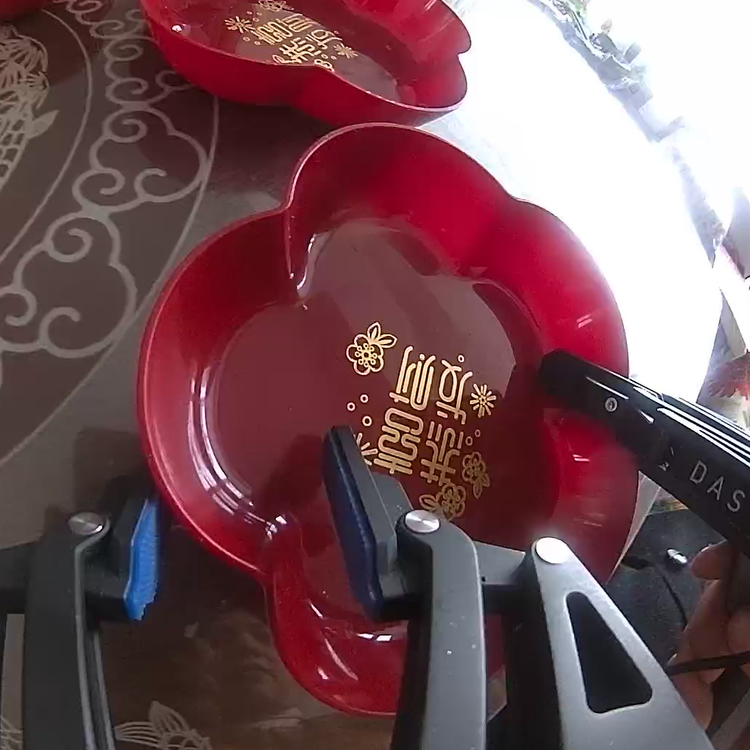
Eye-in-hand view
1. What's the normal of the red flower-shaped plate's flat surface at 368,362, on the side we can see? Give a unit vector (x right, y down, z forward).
x=0.46, y=-0.19, z=-0.86
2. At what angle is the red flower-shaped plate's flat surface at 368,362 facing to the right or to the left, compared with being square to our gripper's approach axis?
14 degrees right.
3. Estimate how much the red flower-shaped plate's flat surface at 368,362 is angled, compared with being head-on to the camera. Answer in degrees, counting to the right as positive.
28
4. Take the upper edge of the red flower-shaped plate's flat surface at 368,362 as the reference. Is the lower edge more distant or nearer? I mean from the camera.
Nearer.
